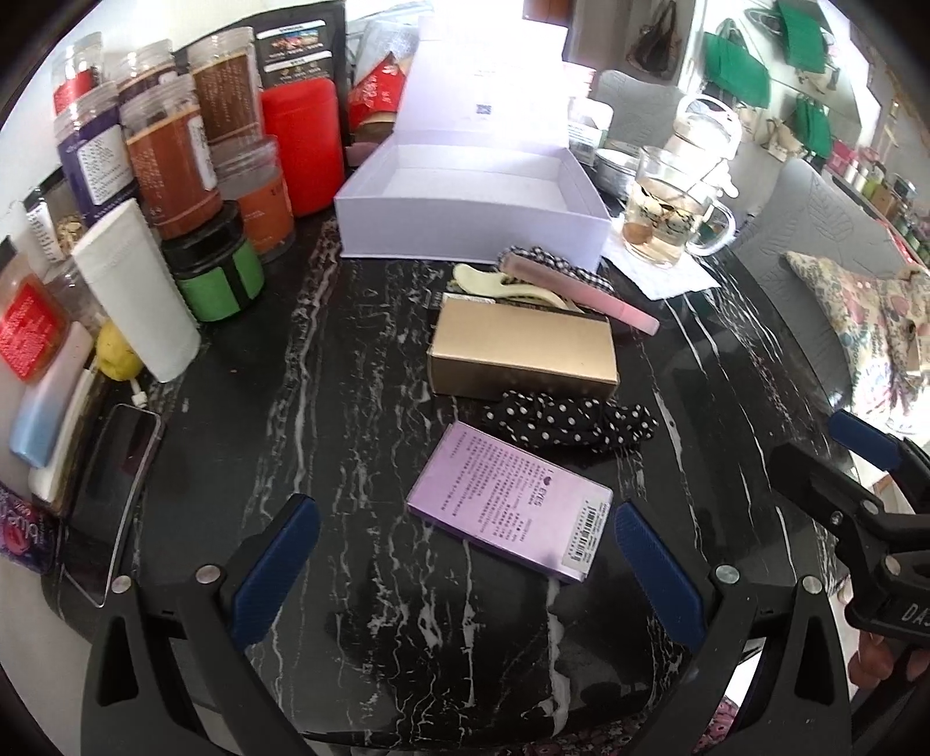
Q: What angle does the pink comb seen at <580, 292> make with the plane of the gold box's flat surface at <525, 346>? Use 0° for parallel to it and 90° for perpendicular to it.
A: 19 deg
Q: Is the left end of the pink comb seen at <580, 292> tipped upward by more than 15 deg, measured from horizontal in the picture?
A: Yes
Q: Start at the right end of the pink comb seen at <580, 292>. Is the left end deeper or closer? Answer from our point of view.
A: Closer
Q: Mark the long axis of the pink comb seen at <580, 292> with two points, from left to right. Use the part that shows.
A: <500, 261> and <658, 329>
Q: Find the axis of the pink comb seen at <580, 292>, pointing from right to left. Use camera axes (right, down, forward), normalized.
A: x=-0.93, y=-0.22, z=-0.30
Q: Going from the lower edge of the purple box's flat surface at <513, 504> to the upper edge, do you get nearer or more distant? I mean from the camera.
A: More distant
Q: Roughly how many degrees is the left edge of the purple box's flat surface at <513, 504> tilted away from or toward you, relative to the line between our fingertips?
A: Toward by 2 deg
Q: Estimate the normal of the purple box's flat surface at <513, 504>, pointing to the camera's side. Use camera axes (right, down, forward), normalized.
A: x=0.05, y=-0.58, z=-0.81
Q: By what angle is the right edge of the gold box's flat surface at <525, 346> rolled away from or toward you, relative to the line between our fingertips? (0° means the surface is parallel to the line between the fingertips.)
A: Away by 2 deg
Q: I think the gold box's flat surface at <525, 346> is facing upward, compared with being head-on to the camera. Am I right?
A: Yes
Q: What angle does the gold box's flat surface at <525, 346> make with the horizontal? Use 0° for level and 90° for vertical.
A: 2 deg
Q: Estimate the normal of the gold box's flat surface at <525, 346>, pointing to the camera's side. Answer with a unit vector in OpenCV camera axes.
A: x=0.05, y=-0.56, z=-0.82
